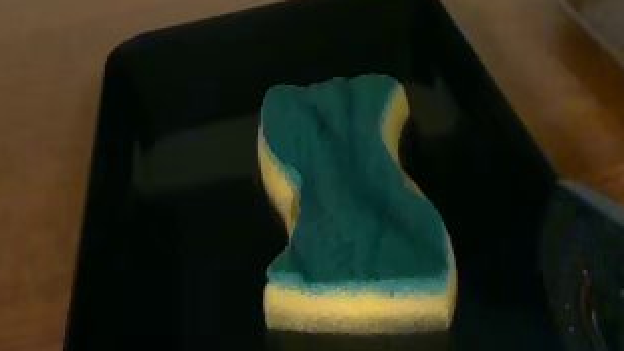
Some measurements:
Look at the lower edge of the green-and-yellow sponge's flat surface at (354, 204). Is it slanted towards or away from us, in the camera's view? Towards.
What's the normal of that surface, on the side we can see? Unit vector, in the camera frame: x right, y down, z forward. x=-0.12, y=-0.68, z=-0.73
